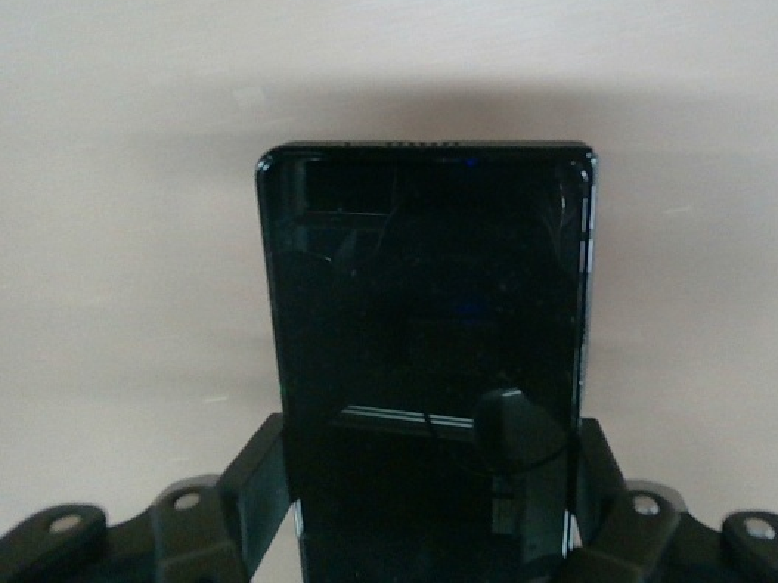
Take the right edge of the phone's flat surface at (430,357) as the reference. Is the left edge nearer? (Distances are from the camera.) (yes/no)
No.
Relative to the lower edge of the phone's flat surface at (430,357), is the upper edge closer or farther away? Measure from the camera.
Closer.
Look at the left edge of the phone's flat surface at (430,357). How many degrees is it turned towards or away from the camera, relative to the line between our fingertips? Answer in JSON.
{"direction": "away", "degrees": 5}
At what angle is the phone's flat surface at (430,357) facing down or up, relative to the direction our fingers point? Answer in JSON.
{"direction": "down", "degrees": 8}
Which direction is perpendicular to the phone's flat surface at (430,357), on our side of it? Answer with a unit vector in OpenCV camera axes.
(-0.22, 0.34, -0.91)
